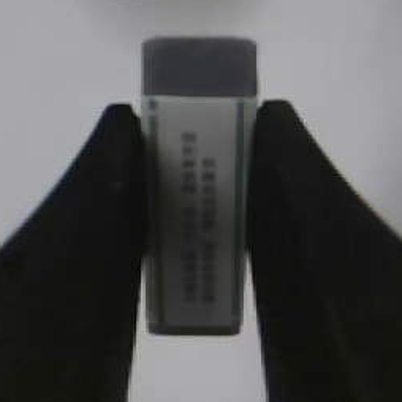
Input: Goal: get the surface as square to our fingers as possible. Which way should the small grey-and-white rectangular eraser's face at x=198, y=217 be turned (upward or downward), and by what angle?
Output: turn it upward by 5°
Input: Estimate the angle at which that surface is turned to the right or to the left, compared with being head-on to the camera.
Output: to the right by 4°
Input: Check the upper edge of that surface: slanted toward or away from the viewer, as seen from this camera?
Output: toward the viewer
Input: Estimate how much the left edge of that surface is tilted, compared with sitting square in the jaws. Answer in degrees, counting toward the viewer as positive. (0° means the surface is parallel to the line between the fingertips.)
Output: 2
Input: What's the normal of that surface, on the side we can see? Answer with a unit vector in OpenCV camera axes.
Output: (0.06, 0.69, -0.73)
